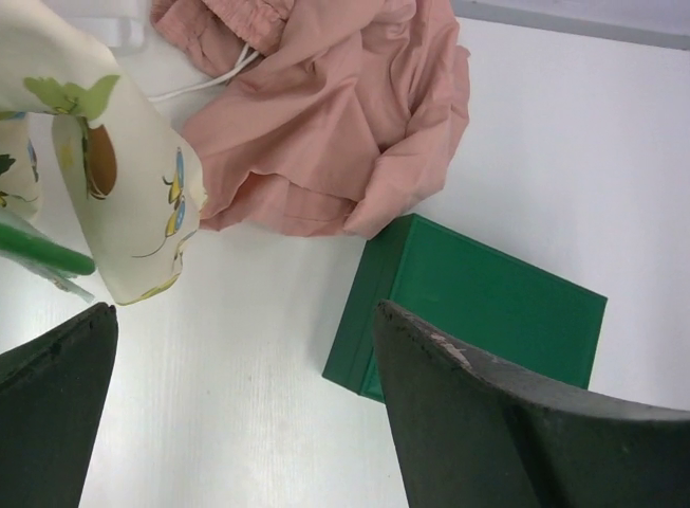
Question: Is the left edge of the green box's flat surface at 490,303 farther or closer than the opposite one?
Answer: closer

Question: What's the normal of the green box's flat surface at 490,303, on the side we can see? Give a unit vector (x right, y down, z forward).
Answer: (0.41, -0.11, -0.91)

